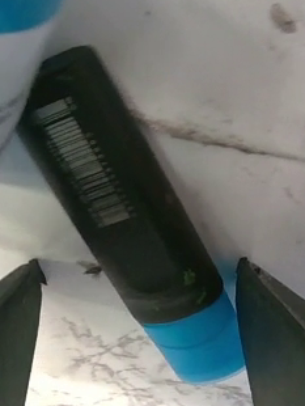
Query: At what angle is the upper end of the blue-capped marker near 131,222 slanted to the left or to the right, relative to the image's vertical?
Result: left by 31°
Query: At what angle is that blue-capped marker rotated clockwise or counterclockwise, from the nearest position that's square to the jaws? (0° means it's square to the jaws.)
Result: CCW by 27°
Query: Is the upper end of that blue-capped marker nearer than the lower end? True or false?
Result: true
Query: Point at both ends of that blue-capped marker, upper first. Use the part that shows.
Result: 38,65 and 224,379
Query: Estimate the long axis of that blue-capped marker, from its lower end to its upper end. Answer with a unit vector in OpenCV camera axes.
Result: x=-0.43, y=-0.77, z=-0.48
